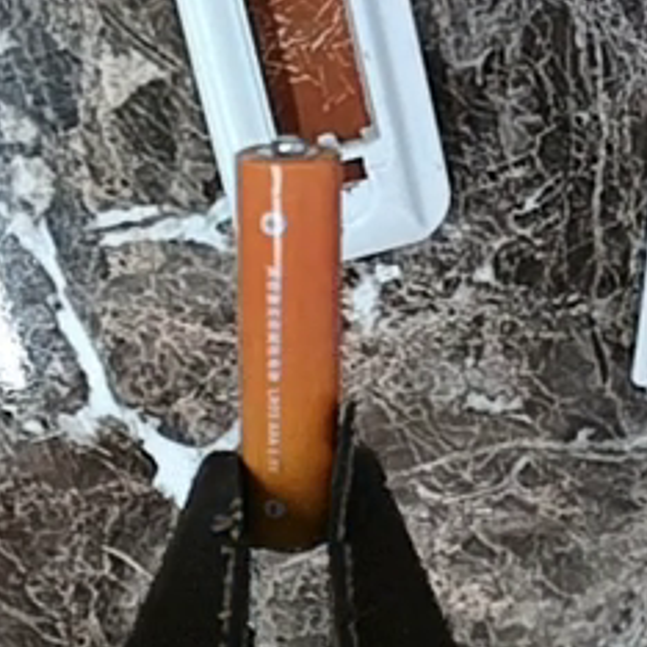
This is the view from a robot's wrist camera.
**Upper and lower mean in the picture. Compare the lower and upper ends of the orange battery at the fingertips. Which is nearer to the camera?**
upper

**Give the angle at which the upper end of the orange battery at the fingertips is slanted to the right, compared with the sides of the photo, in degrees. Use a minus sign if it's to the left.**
0

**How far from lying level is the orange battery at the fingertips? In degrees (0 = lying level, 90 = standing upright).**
6°

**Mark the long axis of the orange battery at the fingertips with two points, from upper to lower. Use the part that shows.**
<287, 139> and <291, 548>

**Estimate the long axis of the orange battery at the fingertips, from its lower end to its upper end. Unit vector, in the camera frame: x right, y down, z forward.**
(0.00, -0.95, -0.32)

